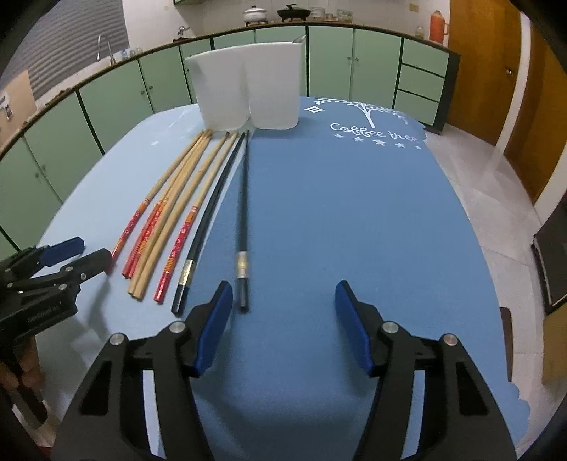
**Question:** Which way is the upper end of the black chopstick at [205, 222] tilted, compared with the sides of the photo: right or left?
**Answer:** right

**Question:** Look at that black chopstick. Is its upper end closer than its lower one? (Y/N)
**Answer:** N

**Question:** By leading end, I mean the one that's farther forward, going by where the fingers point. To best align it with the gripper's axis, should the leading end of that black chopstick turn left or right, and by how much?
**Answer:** turn it 4° left

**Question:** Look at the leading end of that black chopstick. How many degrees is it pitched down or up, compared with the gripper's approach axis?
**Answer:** 36° up

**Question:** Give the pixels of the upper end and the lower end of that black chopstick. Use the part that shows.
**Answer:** [244, 132] and [176, 315]

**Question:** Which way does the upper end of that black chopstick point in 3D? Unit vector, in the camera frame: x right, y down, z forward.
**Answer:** [0.06, -0.77, 0.64]

